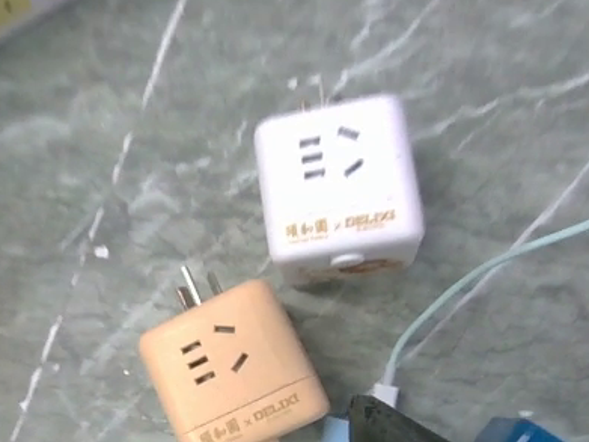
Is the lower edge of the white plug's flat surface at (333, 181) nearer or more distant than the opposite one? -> Nearer.
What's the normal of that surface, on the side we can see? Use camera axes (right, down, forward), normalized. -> x=-0.08, y=-0.26, z=-0.96
